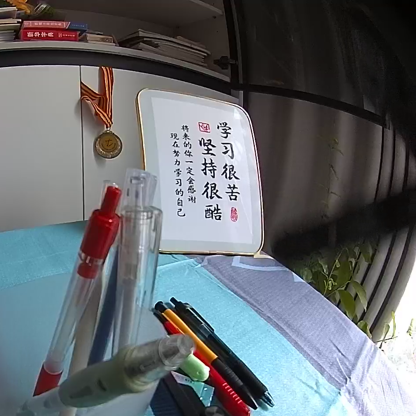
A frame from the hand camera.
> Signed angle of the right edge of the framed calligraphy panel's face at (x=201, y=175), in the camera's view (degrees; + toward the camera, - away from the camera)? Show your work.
Normal (right, down, forward): [0.47, -0.12, -0.88]
Result: -27
